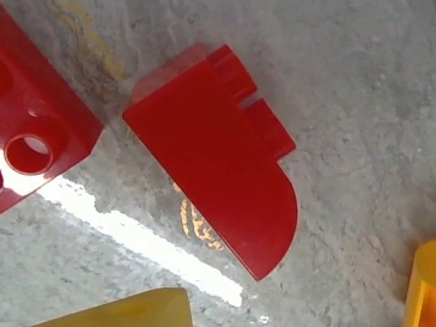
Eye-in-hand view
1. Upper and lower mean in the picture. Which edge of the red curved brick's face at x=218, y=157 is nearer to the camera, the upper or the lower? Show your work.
Normal (right, down, forward): (0.10, 0.29, -0.95)
Result: The upper edge
